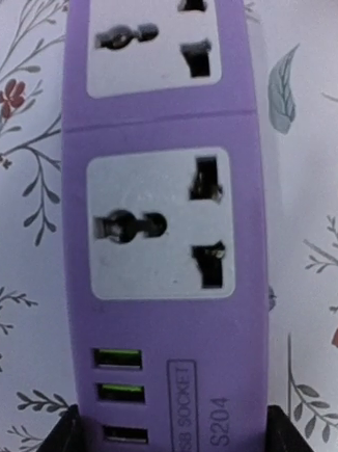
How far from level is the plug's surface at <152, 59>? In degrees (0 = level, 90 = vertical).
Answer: 3 degrees
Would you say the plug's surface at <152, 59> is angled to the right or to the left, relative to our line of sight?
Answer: to the left
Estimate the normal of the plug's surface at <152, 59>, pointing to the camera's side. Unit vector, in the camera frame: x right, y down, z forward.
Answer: x=-0.17, y=-0.03, z=-0.99
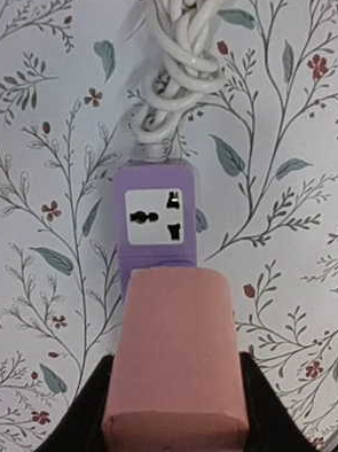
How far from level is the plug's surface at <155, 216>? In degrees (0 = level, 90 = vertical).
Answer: 0 degrees
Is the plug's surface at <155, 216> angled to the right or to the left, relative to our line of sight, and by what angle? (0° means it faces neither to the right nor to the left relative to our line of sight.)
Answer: 4 degrees to the left
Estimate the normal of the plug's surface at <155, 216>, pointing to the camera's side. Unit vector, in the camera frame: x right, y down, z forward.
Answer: x=-0.04, y=0.26, z=-0.96
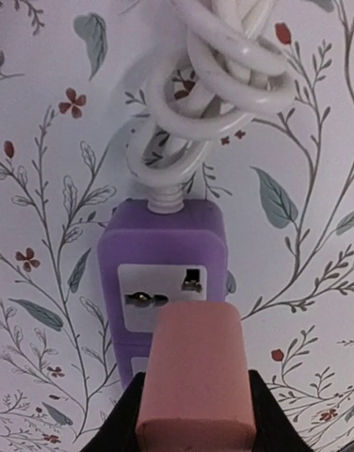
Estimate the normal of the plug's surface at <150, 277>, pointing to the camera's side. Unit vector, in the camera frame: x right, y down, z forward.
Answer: x=-0.05, y=0.40, z=-0.92
